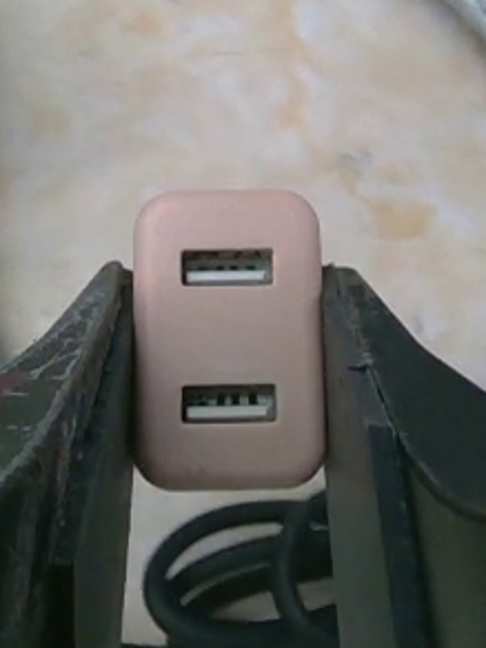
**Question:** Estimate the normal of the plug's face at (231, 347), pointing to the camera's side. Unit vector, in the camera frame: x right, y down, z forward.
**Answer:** [0.00, -0.01, -1.00]

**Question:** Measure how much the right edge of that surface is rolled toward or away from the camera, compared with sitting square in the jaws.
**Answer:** 1 deg away

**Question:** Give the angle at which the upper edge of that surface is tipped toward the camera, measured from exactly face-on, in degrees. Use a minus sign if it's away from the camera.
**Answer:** 1

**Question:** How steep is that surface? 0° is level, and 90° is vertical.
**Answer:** 8 deg

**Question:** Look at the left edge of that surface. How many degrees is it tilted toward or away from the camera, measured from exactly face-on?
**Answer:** 1 deg away

